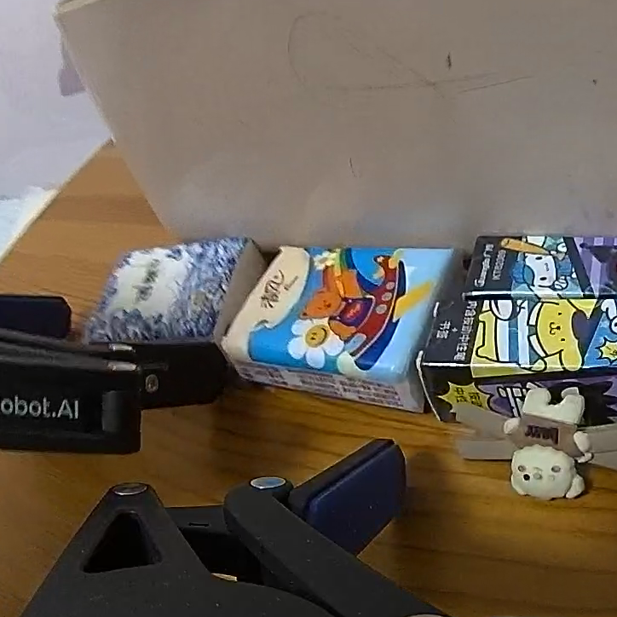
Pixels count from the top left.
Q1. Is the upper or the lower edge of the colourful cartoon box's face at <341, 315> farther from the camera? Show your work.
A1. Normal (right, down, forward): (-0.36, -0.68, -0.64)
Result: The upper edge

